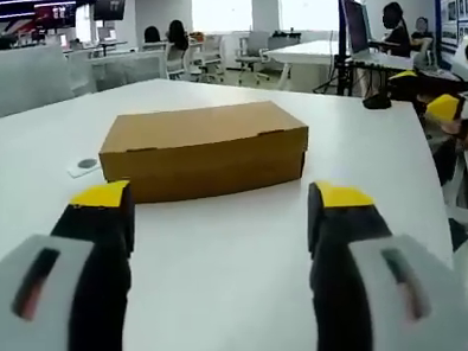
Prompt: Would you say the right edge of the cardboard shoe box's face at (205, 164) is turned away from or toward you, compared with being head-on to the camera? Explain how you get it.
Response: Normal (right, down, forward): [0.25, 0.57, -0.78]
Result: away

